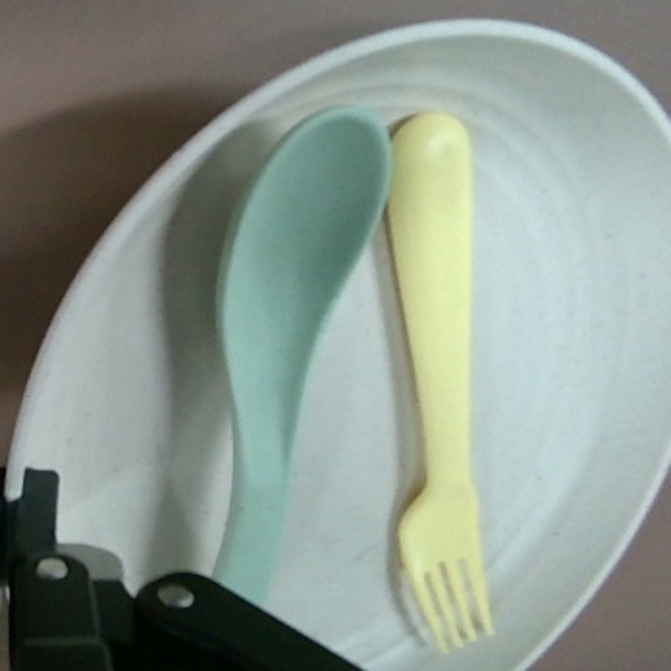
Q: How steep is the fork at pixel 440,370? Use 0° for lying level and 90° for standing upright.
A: 1°
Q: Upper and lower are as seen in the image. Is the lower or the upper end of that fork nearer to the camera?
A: the upper end
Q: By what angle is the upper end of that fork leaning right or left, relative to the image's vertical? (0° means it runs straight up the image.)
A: 2° left
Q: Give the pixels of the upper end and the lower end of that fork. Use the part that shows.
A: 429,112 and 451,652
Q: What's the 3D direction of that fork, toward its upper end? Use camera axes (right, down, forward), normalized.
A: (-0.06, -0.90, -0.43)
